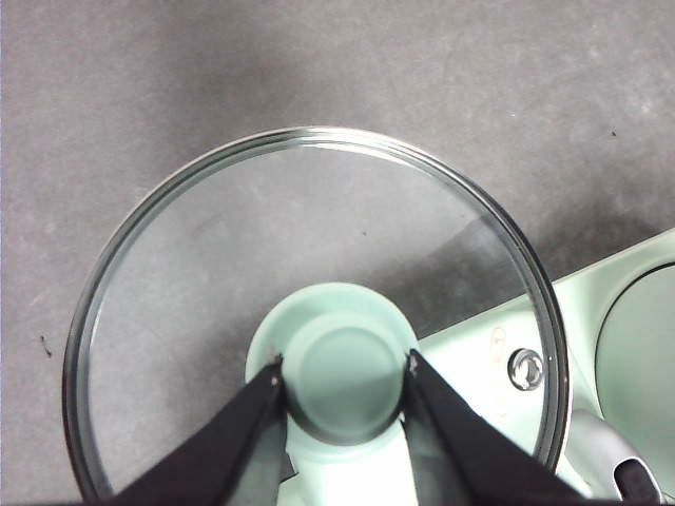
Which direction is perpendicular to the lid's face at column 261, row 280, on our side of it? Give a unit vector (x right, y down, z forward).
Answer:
(0.07, -0.17, -0.98)
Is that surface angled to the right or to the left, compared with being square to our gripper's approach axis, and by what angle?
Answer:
6° to the right.
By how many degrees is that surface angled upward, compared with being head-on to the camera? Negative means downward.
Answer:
6
